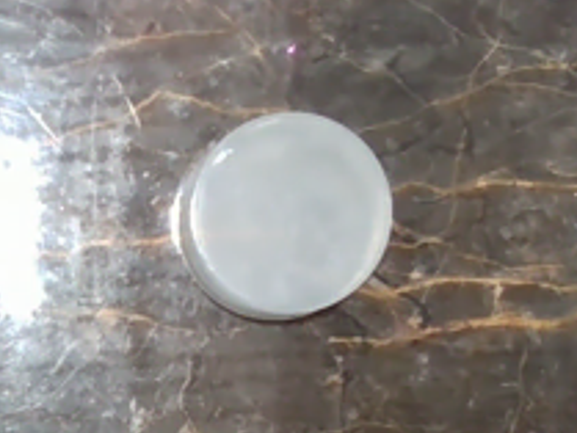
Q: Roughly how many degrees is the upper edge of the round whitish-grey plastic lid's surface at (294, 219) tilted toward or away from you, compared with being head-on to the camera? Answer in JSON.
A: {"direction": "away", "degrees": 4}
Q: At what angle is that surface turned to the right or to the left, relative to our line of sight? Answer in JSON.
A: {"direction": "right", "degrees": 10}
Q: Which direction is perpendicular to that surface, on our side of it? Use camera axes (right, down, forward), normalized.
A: (0.17, -0.07, -0.98)
